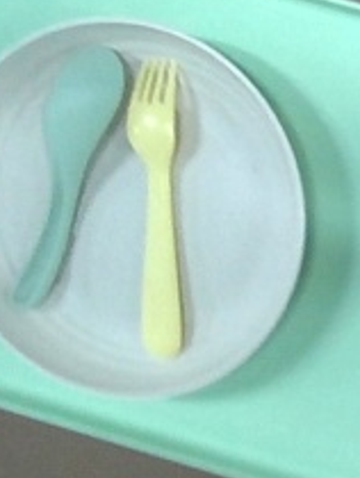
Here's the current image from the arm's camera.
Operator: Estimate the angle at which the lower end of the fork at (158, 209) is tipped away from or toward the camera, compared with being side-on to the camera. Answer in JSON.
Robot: {"direction": "away", "degrees": 7}
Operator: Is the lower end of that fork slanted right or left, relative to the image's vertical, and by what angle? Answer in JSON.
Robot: {"direction": "right", "degrees": 2}
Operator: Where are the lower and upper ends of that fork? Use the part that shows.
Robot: (165, 356) and (153, 58)
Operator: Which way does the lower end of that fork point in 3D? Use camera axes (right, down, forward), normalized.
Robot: (0.03, 0.99, 0.15)
